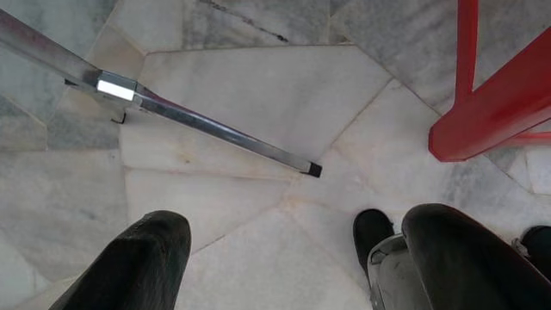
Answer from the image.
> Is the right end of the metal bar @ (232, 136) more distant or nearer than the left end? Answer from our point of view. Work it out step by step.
Ends: right (321, 173); left (134, 95)
Axis, left to right (right, down, forward): x=0.68, y=0.28, z=0.68
Result: more distant
